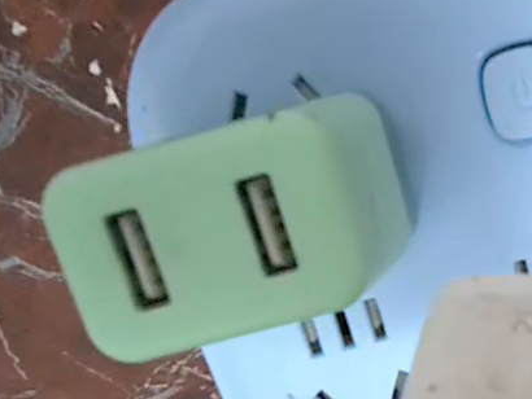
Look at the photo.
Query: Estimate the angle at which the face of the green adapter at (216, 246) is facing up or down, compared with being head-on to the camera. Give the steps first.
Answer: Normal (right, down, forward): (-0.29, 0.16, -0.94)
Result: Down by 13°
